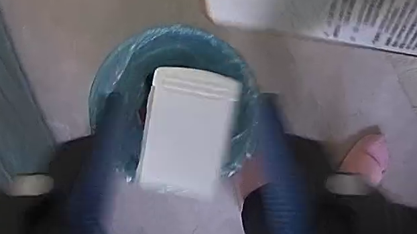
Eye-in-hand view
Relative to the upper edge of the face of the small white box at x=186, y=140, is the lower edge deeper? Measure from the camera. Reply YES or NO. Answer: YES
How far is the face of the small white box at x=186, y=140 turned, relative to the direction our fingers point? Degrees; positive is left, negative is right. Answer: 1
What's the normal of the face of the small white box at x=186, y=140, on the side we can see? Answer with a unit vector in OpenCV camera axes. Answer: (0.04, 0.24, -0.97)
